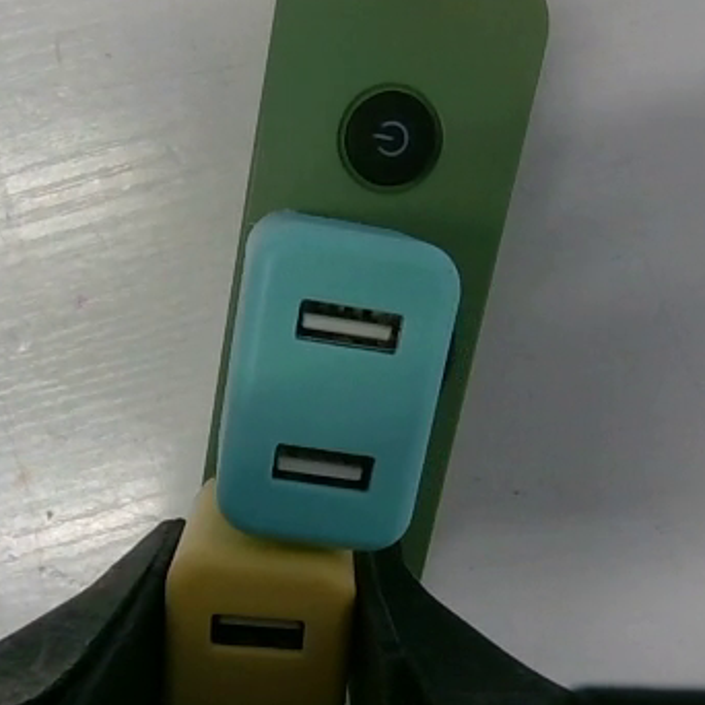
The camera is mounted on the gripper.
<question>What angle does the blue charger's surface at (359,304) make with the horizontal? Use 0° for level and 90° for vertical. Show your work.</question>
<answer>Normal (right, down, forward): [0.01, 0.18, -0.98]
Up: [0.11, 0.17, -0.98]
Result: 6°</answer>
